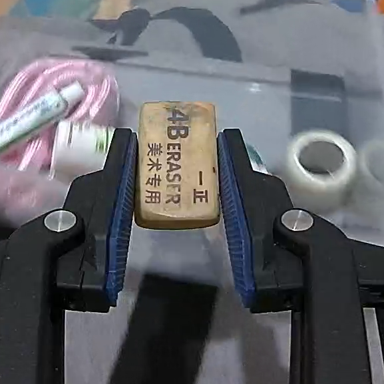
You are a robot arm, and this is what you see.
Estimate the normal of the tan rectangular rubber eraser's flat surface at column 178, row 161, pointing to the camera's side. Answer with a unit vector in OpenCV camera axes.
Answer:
x=0.10, y=-0.43, z=-0.90
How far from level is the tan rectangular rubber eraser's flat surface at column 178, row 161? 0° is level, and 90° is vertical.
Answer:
10°
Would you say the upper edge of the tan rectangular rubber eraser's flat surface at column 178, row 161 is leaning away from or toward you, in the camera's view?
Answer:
Away
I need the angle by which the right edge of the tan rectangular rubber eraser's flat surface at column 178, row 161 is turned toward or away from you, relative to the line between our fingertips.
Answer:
Away by 3°
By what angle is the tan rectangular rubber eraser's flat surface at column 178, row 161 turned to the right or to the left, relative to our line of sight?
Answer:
Right by 5°
